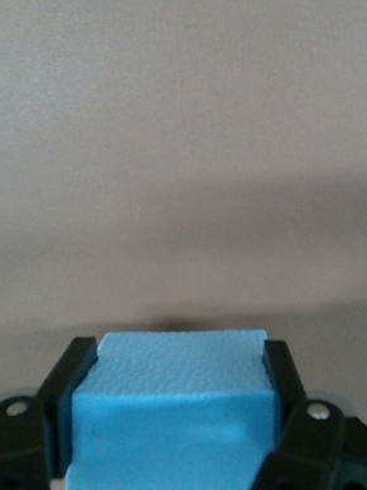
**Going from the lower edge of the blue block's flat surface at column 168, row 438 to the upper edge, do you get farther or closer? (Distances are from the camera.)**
Closer

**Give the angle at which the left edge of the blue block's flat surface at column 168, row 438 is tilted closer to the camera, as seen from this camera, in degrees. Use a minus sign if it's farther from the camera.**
-3

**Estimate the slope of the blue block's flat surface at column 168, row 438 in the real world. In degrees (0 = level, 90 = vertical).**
6 degrees

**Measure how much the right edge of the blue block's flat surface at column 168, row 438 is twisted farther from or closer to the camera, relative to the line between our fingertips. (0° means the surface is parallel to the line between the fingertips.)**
Farther by 2 degrees

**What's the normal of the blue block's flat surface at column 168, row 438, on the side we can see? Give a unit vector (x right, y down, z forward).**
(-0.02, 0.13, -0.99)

